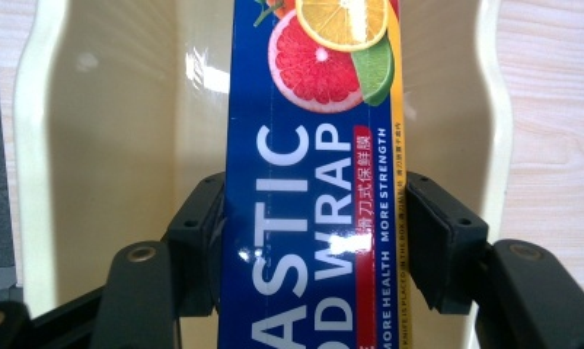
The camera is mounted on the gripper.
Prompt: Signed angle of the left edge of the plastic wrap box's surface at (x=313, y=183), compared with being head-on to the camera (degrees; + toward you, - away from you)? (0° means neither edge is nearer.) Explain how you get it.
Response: Normal (right, down, forward): [0.07, -0.14, -0.99]
Result: 8

